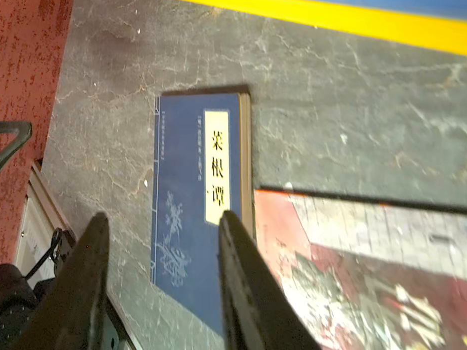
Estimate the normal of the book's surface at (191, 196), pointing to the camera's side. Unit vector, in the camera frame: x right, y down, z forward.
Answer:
(-0.68, 0.09, -0.73)
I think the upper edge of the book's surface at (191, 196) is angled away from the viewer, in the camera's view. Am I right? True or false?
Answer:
False.
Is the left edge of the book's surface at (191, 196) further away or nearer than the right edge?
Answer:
Further away.
